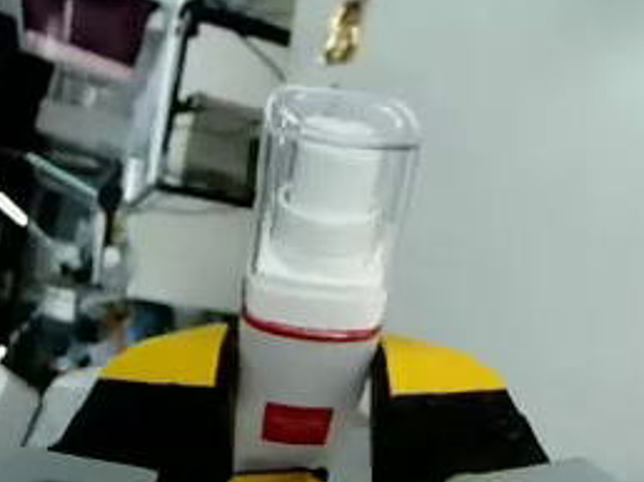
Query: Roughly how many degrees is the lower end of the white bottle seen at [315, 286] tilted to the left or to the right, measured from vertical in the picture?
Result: To the left by 10 deg.
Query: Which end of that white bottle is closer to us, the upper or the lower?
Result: The upper end.
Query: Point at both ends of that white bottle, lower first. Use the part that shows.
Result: [280, 478] and [346, 91]
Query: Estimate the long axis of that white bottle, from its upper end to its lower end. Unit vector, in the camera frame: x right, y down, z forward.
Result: (-0.14, 0.90, 0.41)
